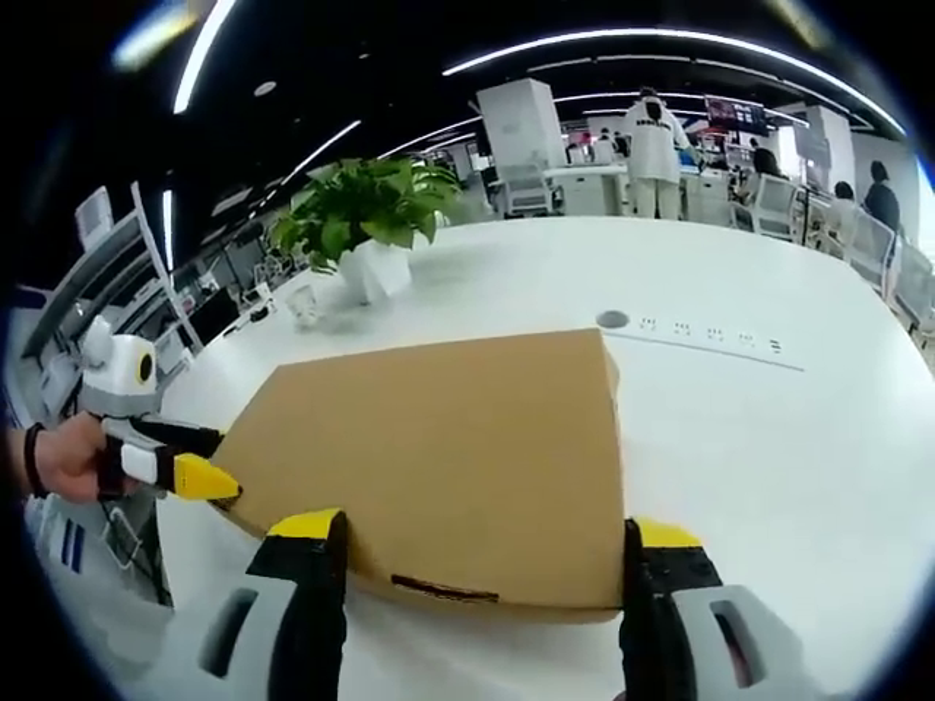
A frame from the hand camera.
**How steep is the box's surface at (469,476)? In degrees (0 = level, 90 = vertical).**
1 deg.

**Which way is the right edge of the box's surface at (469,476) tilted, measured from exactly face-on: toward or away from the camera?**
Toward the camera.

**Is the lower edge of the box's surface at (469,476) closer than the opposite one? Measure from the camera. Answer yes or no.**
Yes.

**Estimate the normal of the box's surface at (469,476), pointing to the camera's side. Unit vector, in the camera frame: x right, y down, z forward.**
[-0.27, -0.80, -0.54]

